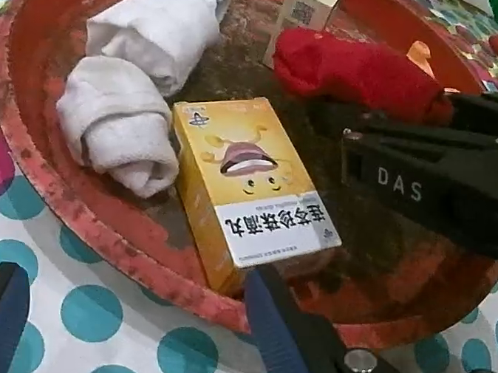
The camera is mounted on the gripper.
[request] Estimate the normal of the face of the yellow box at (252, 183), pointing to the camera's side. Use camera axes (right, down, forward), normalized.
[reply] (0.31, -0.58, -0.75)
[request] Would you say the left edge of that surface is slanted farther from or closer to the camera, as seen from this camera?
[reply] closer to the camera
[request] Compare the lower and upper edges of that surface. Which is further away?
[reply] the upper edge
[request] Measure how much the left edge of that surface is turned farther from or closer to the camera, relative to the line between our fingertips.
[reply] 6 degrees closer to the camera
